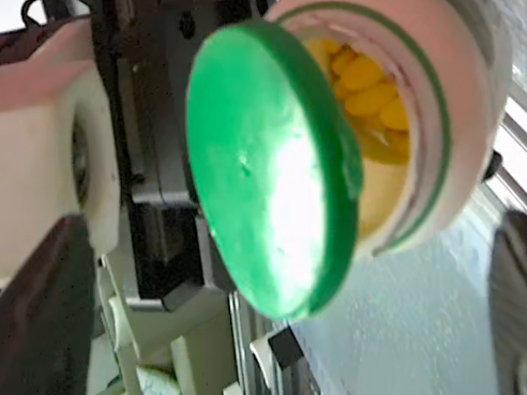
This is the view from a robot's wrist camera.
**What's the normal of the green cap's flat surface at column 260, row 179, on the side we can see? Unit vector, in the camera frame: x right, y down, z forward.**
x=-0.76, y=0.32, z=-0.56

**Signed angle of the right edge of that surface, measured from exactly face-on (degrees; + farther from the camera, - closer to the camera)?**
-53

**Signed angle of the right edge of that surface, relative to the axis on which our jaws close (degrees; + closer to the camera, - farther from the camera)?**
49

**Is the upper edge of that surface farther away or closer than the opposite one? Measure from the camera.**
Closer.

